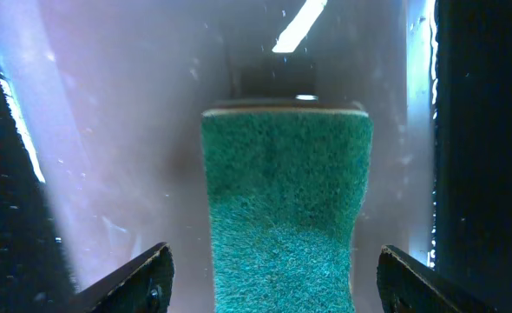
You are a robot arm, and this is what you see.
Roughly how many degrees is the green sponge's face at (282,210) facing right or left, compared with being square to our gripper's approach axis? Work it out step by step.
Normal (right, down, forward): (-0.05, 0.28, -0.96)
Fingers: (0.07, -0.42, 0.91)
Result: 1° right
